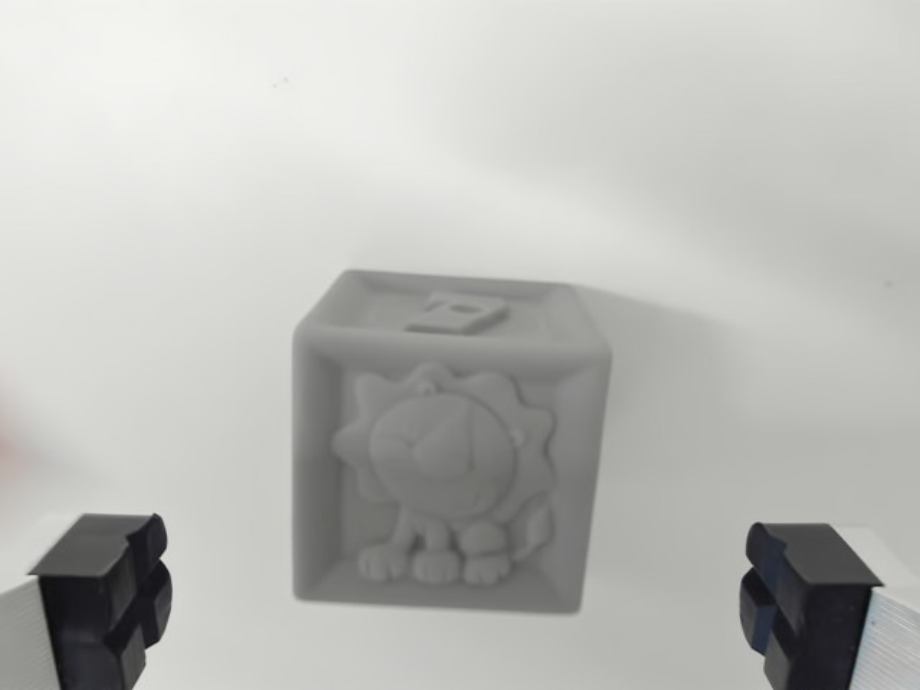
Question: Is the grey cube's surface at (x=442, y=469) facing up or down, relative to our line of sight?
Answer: Down.

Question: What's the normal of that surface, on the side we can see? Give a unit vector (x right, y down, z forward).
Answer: [0.01, 0.24, -0.97]

